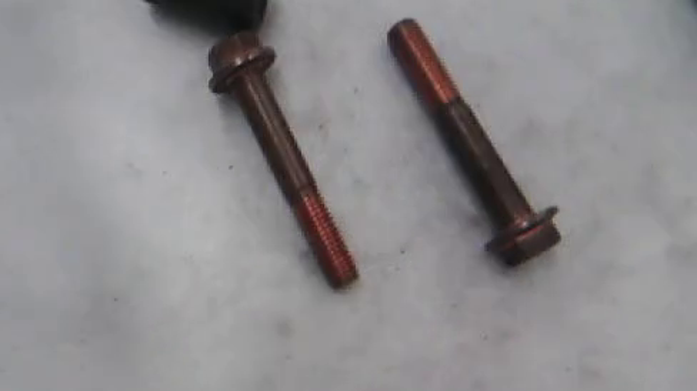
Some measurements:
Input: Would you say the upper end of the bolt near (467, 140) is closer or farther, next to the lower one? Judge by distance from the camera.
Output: farther
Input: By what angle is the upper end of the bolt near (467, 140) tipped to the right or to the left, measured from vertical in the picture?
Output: 31 degrees left
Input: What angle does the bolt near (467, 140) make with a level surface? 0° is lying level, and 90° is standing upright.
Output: 4 degrees
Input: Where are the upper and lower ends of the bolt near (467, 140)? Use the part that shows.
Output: (398, 22) and (535, 255)
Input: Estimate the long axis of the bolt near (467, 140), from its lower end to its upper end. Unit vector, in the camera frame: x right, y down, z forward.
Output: x=-0.49, y=-0.85, z=0.19
